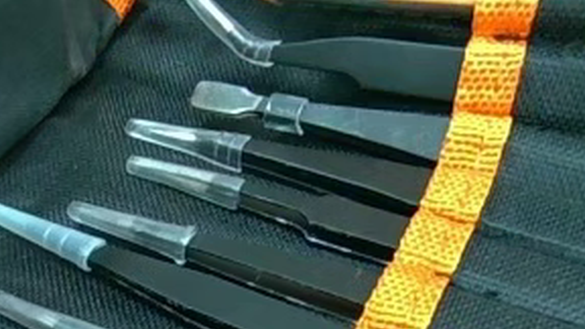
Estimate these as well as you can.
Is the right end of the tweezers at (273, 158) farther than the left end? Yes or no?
No.
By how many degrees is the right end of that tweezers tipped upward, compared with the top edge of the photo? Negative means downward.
-11
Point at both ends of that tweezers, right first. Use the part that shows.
(426, 190) and (126, 129)
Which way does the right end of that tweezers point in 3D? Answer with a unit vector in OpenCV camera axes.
[0.94, 0.22, -0.25]
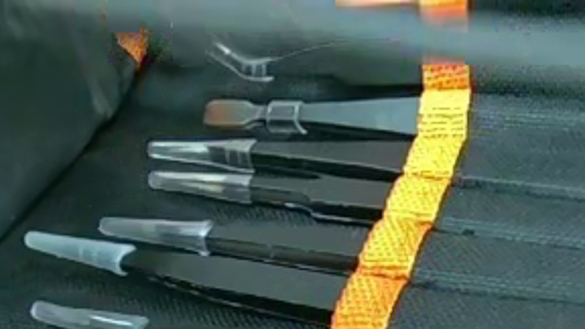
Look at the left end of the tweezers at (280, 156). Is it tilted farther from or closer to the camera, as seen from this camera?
Farther.
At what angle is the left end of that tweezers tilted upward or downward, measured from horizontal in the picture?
3° up.
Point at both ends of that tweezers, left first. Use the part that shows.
(149, 151) and (408, 163)
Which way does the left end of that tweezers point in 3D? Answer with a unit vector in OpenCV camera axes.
[-0.92, -0.04, 0.39]
